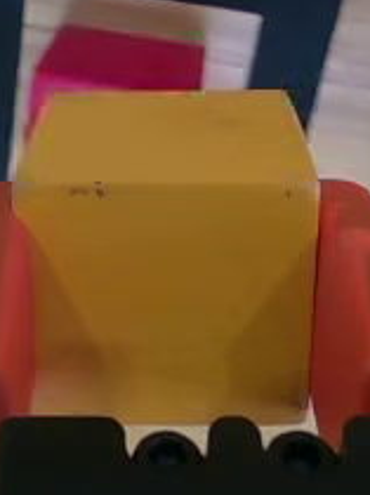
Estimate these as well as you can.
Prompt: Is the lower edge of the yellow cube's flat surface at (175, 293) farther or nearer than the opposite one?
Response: Farther

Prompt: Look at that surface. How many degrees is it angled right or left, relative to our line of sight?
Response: 0°

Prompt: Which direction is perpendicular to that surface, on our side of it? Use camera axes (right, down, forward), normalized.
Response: x=0.01, y=0.49, z=-0.87

